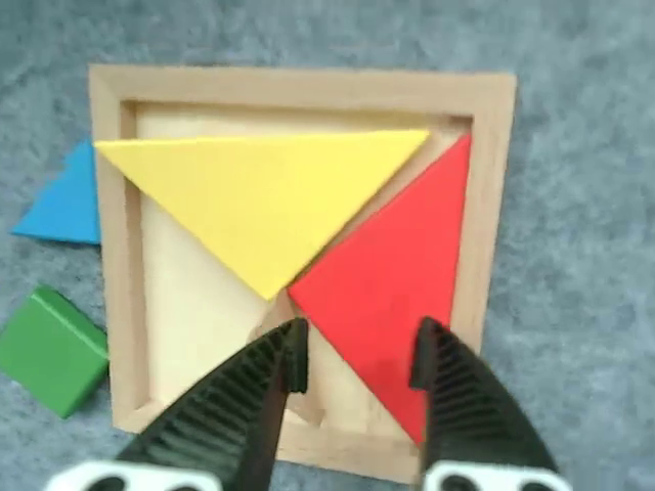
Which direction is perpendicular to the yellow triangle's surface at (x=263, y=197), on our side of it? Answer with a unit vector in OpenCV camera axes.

[-0.14, 0.23, -0.96]

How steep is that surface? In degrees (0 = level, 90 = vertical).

3 degrees.

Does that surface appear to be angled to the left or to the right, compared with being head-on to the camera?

To the left.

